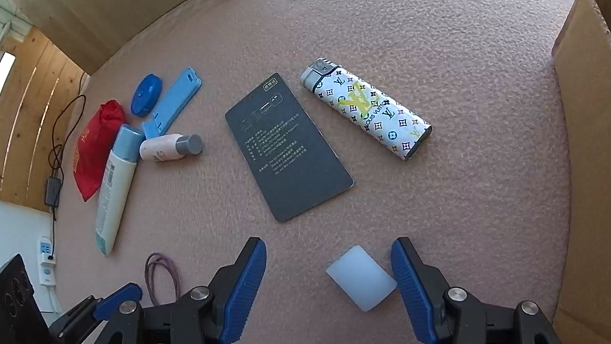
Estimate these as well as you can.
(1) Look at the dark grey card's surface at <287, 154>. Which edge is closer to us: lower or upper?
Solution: the lower edge
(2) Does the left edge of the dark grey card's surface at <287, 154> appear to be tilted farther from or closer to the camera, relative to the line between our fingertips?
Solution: farther from the camera
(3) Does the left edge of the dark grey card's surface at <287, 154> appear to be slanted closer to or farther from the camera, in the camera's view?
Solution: farther from the camera
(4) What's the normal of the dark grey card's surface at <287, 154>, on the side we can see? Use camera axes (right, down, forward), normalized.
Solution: (-0.42, -0.22, -0.88)
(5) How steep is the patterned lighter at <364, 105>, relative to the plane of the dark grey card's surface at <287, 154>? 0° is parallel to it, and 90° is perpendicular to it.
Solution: 0°
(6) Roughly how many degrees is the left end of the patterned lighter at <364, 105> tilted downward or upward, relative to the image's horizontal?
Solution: upward by 35°
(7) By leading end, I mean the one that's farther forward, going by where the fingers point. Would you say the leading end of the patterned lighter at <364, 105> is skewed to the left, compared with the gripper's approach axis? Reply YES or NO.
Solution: YES
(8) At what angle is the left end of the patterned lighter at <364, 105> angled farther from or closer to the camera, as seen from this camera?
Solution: farther from the camera by 29°
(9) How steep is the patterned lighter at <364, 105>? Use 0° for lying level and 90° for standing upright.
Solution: 0°
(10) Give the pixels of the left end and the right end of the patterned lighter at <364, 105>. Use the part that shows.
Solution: <306, 66> and <420, 147>
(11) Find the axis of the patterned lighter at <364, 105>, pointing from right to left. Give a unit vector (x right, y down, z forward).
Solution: (-0.63, -0.62, 0.46)
